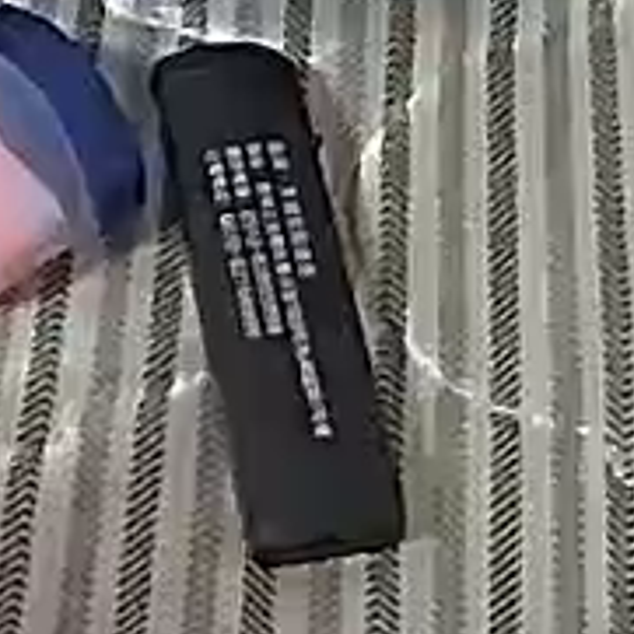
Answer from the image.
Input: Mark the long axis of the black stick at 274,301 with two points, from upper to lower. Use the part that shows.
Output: 207,42 and 339,559
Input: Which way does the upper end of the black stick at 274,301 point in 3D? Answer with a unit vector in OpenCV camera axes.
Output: [-0.23, -0.87, 0.44]
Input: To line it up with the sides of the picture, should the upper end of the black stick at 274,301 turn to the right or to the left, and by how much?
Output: turn it 14° right
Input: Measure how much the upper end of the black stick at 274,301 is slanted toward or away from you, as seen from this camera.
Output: 27° away
